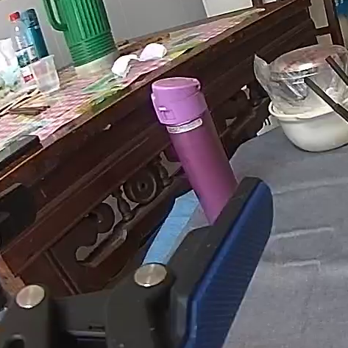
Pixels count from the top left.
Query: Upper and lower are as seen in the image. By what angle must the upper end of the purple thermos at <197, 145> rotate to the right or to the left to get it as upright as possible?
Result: 0 degrees
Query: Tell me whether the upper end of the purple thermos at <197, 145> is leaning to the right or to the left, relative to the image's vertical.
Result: left
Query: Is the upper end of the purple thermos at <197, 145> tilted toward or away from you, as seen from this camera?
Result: toward
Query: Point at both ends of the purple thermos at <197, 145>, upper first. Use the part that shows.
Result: <169, 75> and <229, 214>
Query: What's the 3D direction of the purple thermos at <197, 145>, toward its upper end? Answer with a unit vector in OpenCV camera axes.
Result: [-0.40, -0.83, -0.40]
